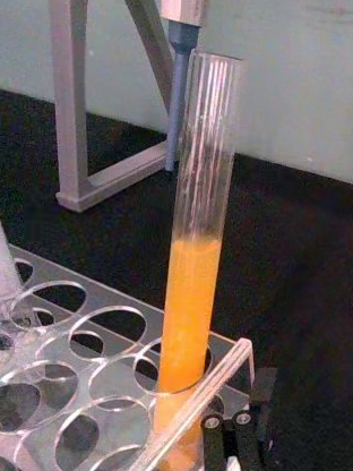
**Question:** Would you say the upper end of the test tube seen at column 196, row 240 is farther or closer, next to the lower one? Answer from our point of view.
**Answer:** Closer.

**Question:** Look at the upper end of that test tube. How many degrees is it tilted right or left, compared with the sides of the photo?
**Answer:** 6 degrees right.

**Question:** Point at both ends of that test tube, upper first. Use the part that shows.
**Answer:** column 217, row 54 and column 177, row 430

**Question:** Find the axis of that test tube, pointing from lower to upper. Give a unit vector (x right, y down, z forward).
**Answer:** (0.08, -0.90, -0.42)

